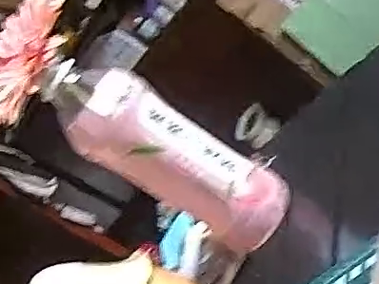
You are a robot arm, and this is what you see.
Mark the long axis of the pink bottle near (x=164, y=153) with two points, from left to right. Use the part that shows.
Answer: (x=54, y=76) and (x=277, y=230)
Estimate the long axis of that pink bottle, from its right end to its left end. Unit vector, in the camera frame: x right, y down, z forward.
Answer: x=-0.81, y=-0.56, z=-0.19
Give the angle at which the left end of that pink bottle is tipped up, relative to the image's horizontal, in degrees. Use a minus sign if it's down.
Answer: 35
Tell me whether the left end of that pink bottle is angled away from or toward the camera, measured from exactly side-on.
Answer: toward
